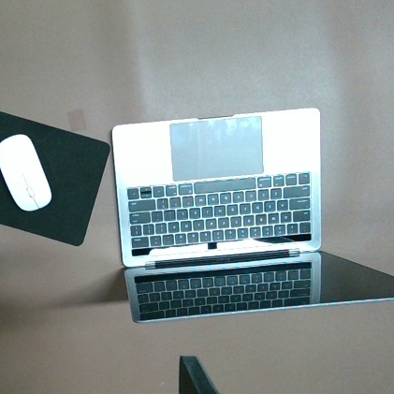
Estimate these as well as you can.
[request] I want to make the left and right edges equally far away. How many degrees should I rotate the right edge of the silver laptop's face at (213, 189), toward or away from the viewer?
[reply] Turn it toward the viewer by 17 deg.
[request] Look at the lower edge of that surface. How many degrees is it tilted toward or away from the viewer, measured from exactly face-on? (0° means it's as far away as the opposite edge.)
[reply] Away by 2 deg.
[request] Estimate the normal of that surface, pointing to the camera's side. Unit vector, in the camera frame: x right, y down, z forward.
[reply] x=0.26, y=0.05, z=-0.97
